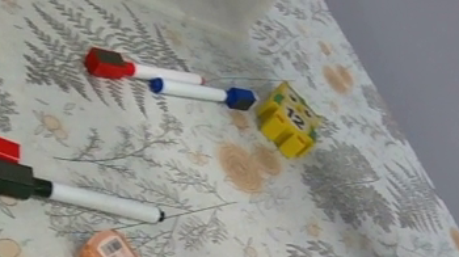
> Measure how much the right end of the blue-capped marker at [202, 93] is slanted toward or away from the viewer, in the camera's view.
44 deg away.
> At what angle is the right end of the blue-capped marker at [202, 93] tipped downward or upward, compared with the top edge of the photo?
9 deg down.
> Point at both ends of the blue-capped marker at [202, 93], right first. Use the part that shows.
[255, 101] and [148, 84]
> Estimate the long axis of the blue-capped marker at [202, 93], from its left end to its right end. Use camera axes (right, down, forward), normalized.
(0.68, 0.06, 0.73)
